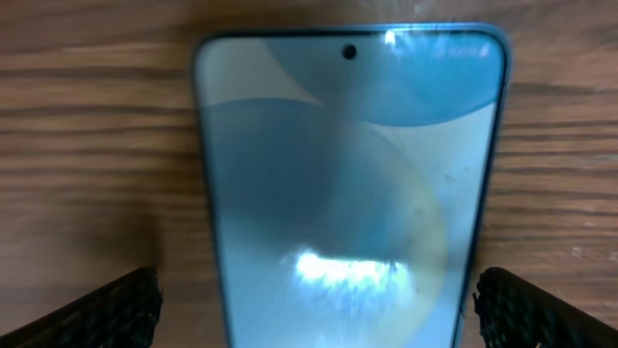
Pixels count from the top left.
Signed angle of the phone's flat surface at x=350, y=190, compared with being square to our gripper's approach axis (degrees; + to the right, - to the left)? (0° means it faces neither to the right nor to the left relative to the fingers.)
-1
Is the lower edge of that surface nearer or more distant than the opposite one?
More distant.
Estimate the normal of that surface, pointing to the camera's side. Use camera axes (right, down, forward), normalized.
[-0.02, 0.32, -0.95]
